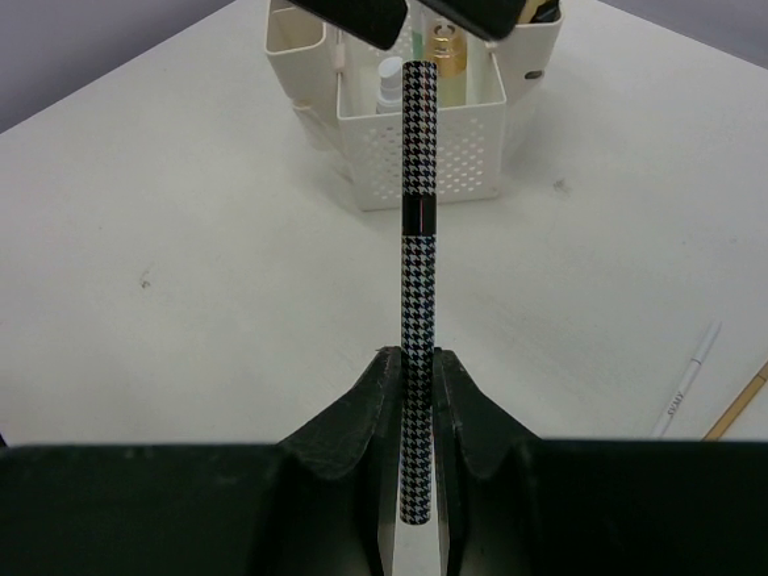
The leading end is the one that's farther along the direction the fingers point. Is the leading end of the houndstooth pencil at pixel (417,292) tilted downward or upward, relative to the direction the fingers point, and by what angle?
46° up
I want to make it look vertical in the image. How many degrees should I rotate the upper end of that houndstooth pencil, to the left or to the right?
0°
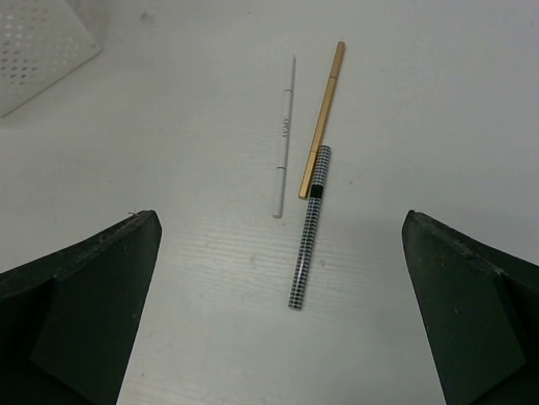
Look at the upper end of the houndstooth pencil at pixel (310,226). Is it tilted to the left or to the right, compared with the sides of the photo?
right
